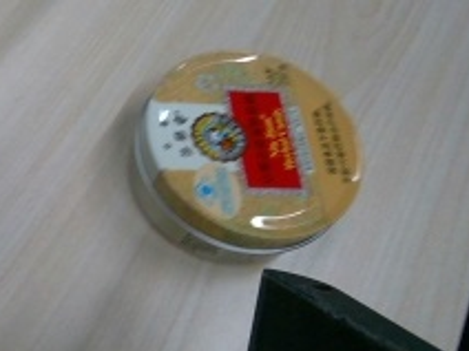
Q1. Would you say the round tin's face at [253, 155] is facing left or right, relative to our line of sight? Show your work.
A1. Normal (right, down, forward): x=0.42, y=-0.49, z=-0.76
Result: right

